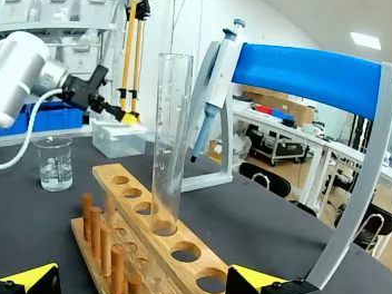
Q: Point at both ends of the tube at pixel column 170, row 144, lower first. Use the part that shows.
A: column 163, row 235 and column 176, row 54
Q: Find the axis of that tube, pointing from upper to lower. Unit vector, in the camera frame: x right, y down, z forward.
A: x=-0.11, y=0.94, z=0.32
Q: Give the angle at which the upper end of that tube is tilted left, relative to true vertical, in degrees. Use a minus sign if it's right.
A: 2
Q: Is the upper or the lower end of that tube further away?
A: Lower
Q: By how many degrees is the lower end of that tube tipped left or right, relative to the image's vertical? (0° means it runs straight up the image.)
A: Left by 4 deg
